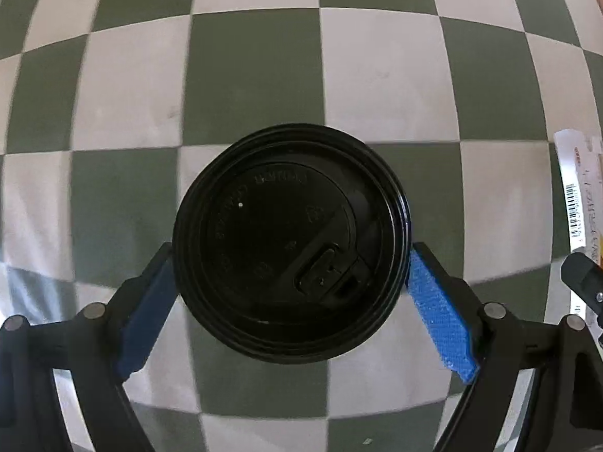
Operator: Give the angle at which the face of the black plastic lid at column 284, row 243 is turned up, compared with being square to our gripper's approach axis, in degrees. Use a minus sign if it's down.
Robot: 26
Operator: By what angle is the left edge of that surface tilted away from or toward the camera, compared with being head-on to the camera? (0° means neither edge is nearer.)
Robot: Away from the camera by 4 deg
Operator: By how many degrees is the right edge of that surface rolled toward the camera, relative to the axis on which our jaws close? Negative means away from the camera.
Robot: 2
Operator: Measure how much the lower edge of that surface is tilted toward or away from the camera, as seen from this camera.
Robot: Away from the camera by 4 deg
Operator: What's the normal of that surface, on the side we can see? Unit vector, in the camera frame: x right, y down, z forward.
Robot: [-0.01, 0.02, -1.00]
